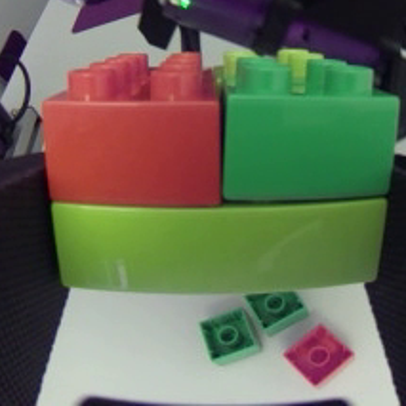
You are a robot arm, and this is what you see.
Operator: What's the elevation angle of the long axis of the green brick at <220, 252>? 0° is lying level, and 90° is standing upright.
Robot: 17°
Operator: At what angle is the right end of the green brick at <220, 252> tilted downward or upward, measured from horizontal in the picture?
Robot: up by 1°
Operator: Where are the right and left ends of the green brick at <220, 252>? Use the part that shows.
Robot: <389, 237> and <50, 245>
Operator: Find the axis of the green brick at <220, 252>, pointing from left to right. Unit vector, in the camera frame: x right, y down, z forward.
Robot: (1.00, -0.02, -0.02)
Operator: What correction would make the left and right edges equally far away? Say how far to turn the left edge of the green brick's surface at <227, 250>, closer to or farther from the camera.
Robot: turn it farther from the camera by 3°
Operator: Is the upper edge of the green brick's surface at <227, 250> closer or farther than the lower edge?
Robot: closer
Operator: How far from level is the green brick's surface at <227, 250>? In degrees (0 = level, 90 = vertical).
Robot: 61°
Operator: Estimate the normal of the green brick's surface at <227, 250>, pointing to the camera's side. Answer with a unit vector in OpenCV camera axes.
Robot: (0.00, 0.44, -0.90)
